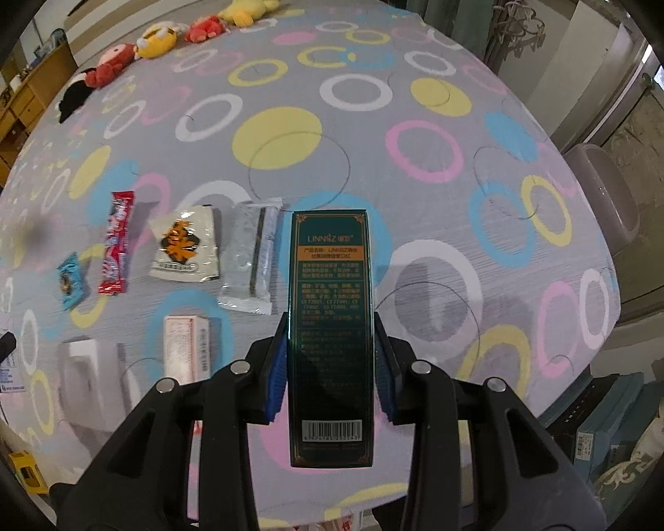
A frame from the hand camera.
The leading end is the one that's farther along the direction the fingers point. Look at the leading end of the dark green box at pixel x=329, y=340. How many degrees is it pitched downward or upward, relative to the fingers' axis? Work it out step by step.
Ends: upper x=328, y=209; lower x=330, y=469
Axis, lower to upper (right, down, forward): (-0.01, -0.96, 0.28)
Fingers: (0.00, -0.28, 0.96)
Result: Upward by 57 degrees
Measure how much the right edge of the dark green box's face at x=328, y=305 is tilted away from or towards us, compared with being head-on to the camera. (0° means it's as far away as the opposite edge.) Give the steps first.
Normal (right, down, forward): (-0.04, -0.27, -0.96)
Result: Towards us by 3 degrees
